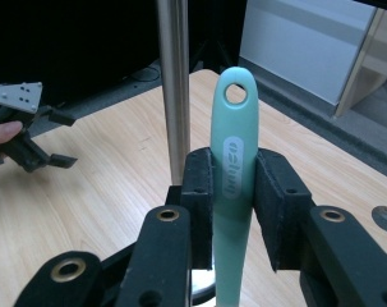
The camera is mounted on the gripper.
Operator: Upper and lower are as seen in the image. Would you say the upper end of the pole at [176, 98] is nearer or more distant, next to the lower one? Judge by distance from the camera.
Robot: Nearer.
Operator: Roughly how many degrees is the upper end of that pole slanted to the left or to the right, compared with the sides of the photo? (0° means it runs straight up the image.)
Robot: 2 degrees to the left.
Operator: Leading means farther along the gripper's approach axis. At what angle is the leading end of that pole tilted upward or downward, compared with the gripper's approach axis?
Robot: 64 degrees downward.
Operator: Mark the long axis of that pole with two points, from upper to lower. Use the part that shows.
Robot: [172, 0] and [180, 184]
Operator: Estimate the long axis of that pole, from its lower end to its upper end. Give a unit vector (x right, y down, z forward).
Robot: [0.01, -0.73, -0.69]
